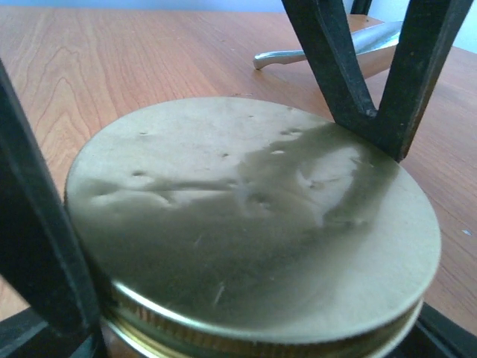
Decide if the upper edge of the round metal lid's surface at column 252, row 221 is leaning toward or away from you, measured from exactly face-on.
Away.
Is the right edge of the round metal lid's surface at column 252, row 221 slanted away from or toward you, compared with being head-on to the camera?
Away.
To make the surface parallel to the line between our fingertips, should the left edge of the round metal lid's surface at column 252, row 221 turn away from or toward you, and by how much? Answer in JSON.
{"turn": "away", "degrees": 7}
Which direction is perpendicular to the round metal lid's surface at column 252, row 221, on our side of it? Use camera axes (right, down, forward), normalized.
(0.12, -0.77, -0.62)
